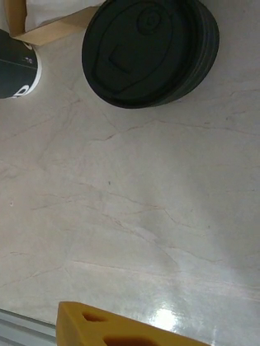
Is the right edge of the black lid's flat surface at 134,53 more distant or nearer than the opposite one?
nearer
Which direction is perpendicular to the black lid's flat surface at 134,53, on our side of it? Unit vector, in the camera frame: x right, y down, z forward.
[-0.30, 0.24, -0.92]
